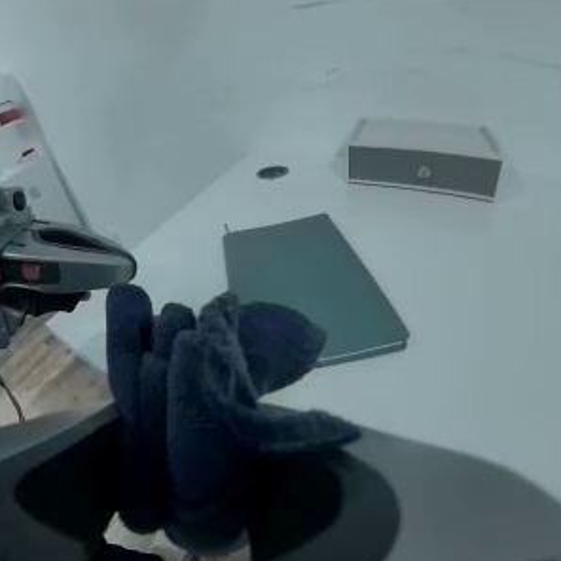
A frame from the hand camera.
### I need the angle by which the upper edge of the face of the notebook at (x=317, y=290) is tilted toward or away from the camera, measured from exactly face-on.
45 degrees away

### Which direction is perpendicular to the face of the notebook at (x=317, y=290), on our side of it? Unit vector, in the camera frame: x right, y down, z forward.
x=-0.07, y=-0.73, z=-0.68

